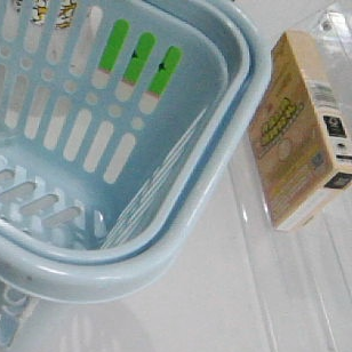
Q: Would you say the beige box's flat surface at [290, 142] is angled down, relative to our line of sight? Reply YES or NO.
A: NO
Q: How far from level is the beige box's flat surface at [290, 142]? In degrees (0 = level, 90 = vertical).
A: 90°
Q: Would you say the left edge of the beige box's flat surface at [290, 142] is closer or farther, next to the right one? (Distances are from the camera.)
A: farther
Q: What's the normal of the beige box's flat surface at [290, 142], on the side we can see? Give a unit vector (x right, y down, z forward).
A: (-0.91, -0.12, -0.40)
